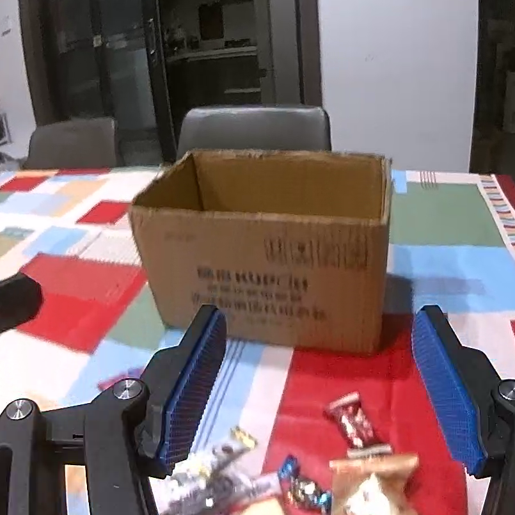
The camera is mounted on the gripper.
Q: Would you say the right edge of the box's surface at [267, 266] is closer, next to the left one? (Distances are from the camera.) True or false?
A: True.
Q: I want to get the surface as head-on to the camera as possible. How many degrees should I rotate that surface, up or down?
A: Turn it 39° up.
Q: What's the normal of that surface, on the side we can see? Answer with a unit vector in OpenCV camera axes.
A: [-0.31, 0.58, -0.75]
